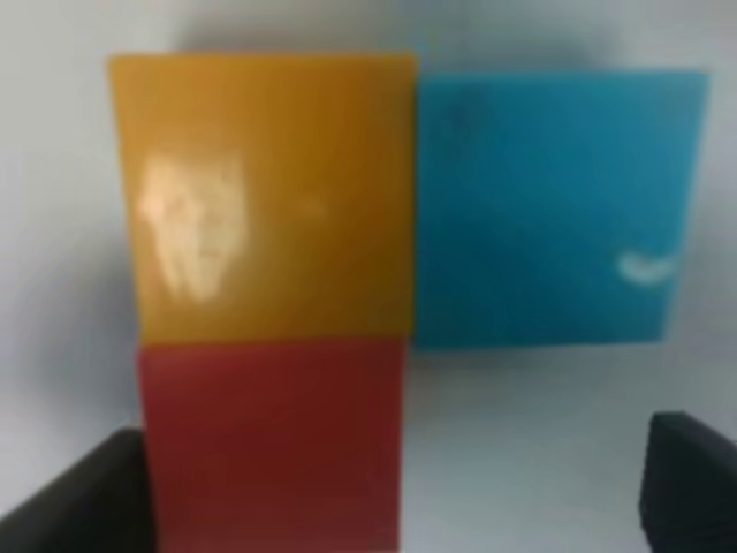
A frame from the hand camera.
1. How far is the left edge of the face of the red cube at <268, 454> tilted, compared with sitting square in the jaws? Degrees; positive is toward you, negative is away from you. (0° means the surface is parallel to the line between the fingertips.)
3
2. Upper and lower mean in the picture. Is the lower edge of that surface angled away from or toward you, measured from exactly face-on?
away from me
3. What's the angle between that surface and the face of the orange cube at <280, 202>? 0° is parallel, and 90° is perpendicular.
2 deg
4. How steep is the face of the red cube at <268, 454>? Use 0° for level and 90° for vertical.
2 deg
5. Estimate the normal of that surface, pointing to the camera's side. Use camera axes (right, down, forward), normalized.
x=0.09, y=0.24, z=-0.97
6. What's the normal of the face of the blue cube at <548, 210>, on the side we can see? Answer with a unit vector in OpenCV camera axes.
x=0.09, y=0.27, z=-0.96
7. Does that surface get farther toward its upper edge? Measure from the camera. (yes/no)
no
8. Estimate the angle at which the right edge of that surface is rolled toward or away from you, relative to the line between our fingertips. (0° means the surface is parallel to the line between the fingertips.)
away from me by 3 deg
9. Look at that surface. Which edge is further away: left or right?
the right edge
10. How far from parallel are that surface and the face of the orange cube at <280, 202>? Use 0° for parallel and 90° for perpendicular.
0 deg
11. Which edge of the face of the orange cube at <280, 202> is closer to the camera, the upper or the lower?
the upper edge
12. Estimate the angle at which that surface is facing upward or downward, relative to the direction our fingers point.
upward by 7 deg
